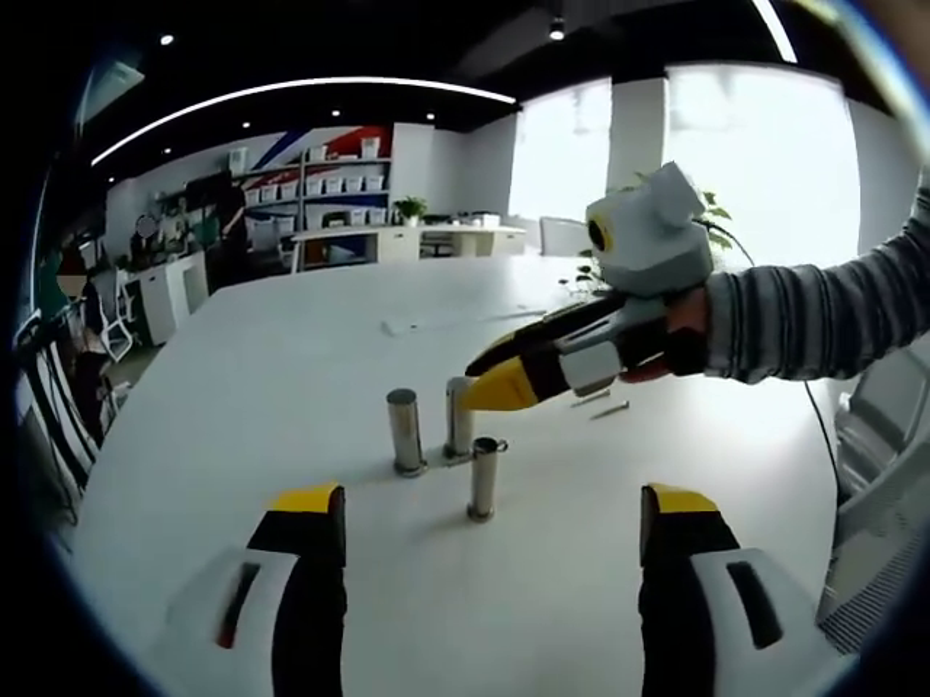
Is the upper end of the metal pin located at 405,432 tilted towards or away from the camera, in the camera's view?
towards

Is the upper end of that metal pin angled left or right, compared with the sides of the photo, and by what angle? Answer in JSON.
{"direction": "left", "degrees": 6}

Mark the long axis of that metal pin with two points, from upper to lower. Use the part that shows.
401,388 and 410,477

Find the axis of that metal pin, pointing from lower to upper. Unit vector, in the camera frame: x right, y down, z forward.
(0.04, -0.91, -0.40)

